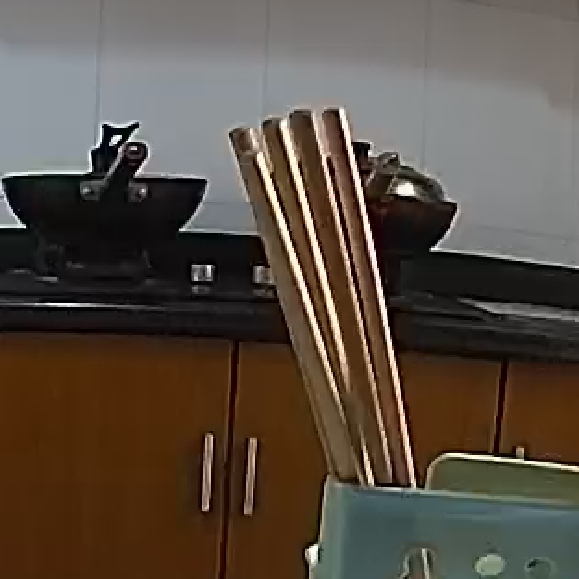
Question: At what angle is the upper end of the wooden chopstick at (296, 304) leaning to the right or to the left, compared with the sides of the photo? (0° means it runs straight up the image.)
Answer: 16 deg left

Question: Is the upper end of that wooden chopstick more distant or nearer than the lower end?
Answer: nearer

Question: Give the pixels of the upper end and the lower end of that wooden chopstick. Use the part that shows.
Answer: (243, 127) and (346, 483)

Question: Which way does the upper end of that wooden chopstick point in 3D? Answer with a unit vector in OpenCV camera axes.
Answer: x=-0.25, y=-0.88, z=-0.40

